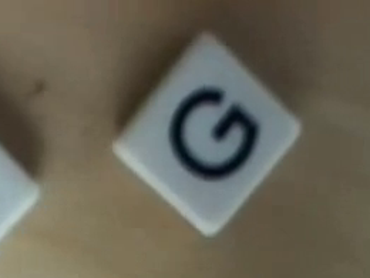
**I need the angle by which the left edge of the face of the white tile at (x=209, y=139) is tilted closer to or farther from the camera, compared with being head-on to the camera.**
11° closer

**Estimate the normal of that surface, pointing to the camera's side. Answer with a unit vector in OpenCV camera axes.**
(0.16, 0.09, -0.98)

